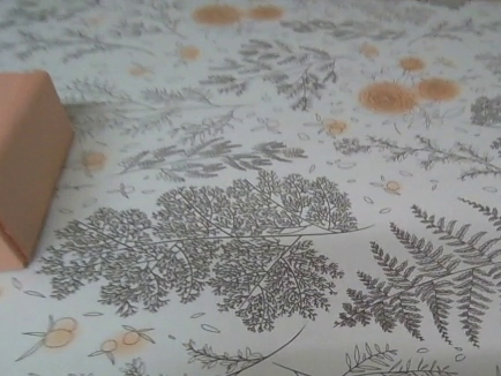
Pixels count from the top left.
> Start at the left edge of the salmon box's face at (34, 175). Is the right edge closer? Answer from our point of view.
nope
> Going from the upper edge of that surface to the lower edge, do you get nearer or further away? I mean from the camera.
nearer
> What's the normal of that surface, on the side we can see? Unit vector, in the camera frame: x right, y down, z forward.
[0.99, -0.08, -0.07]
